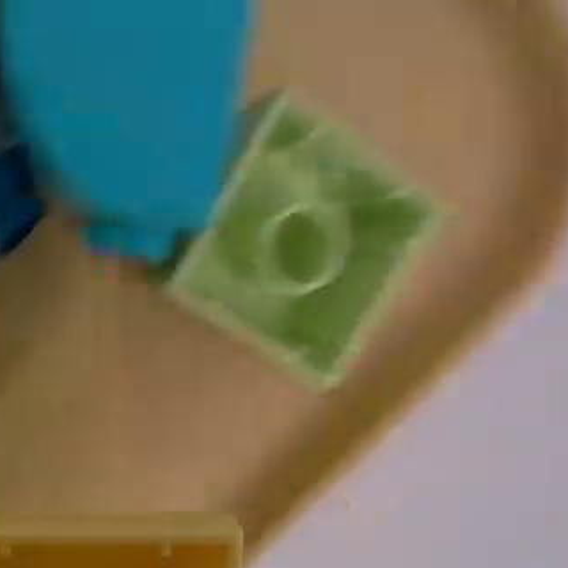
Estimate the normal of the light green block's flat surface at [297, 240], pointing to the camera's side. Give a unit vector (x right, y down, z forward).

[0.42, 0.13, -0.90]

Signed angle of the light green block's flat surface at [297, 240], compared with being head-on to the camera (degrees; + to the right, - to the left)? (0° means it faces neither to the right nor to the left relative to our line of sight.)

26

